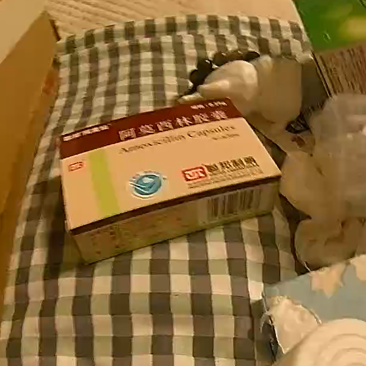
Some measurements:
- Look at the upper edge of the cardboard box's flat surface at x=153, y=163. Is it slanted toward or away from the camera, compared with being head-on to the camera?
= Away from the camera.
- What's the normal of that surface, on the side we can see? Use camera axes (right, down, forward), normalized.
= x=-0.05, y=-0.65, z=-0.76
